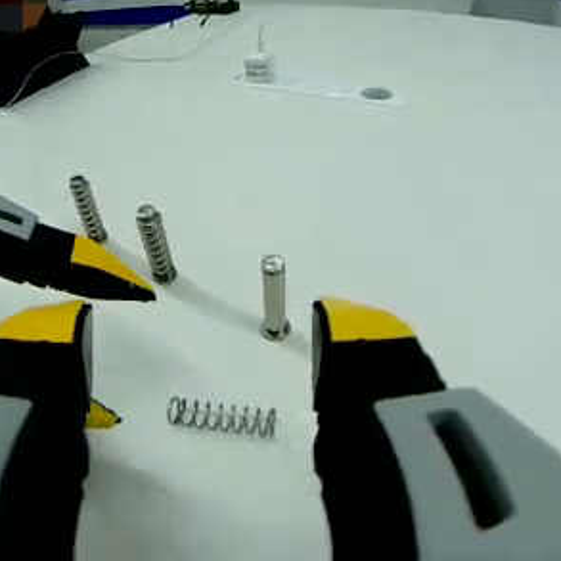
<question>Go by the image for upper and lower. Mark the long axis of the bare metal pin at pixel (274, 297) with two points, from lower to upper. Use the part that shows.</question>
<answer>(274, 340) and (273, 255)</answer>
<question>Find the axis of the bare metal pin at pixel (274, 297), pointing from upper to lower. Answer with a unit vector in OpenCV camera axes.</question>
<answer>[0.01, 0.66, 0.75]</answer>
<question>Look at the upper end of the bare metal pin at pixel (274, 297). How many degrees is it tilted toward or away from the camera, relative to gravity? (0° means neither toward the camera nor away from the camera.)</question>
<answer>toward by 1°</answer>
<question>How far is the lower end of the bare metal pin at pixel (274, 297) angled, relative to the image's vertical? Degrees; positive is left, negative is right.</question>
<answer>0</answer>
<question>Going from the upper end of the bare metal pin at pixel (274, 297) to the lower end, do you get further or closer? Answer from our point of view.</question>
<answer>further</answer>
